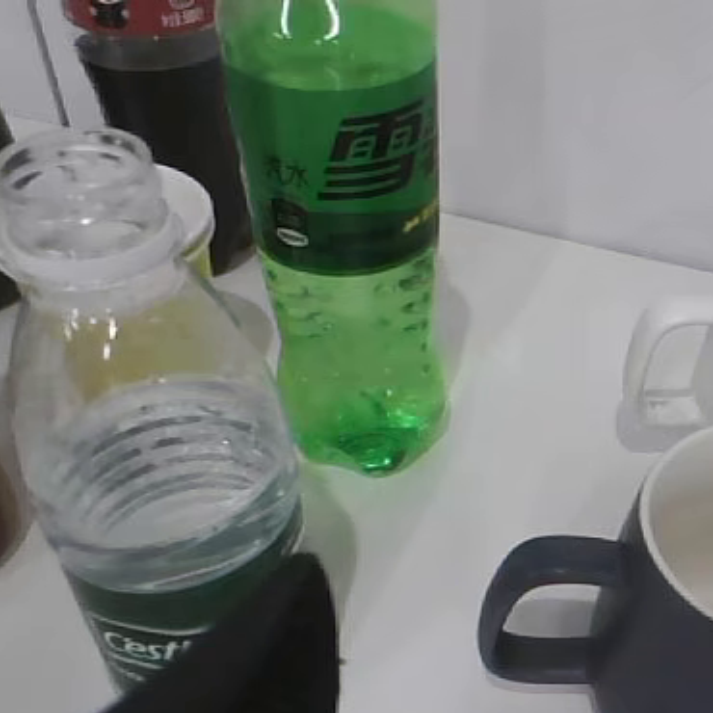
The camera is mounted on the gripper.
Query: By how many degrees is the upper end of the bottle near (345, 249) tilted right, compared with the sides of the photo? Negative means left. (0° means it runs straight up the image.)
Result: -7
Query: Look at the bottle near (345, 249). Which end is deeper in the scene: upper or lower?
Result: The lower end.
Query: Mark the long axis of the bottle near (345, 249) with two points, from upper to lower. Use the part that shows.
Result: (315, 0) and (372, 473)
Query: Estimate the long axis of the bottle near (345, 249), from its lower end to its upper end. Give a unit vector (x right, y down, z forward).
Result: (-0.08, -0.77, -0.64)
